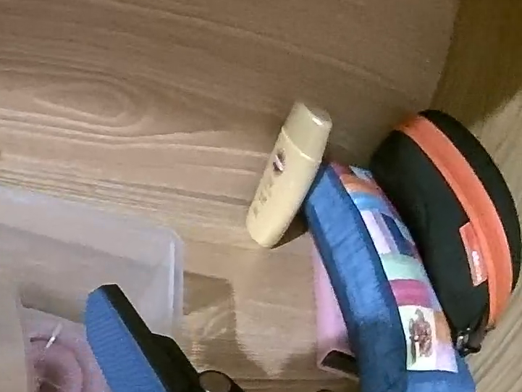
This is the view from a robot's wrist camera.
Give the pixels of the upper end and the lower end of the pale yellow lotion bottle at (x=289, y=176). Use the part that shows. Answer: (x=316, y=107) and (x=256, y=243)
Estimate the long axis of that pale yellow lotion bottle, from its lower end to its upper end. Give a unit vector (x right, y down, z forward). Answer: x=0.38, y=-0.78, z=-0.50
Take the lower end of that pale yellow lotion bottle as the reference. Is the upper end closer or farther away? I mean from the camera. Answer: closer
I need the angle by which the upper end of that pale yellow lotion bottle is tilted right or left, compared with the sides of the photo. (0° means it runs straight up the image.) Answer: 24° right
